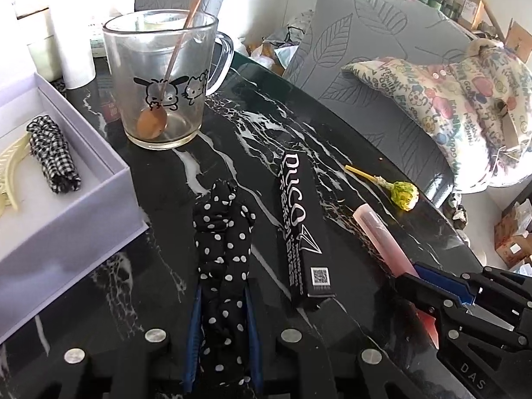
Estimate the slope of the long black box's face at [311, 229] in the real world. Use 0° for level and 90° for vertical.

1°.

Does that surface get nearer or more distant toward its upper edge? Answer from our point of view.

More distant.

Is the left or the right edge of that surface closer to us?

Left.

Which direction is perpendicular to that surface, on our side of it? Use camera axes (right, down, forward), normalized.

[0.21, -0.62, -0.76]

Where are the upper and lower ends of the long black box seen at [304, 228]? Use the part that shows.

[293, 149] and [310, 307]

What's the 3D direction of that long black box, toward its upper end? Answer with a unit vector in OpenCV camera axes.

[-0.03, -0.79, 0.61]

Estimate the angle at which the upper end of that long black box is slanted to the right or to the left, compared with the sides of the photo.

6° left.

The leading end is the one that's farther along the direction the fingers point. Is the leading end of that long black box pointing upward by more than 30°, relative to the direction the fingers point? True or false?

True.

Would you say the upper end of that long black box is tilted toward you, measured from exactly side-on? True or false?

False.

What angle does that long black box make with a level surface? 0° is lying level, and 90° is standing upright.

1°.

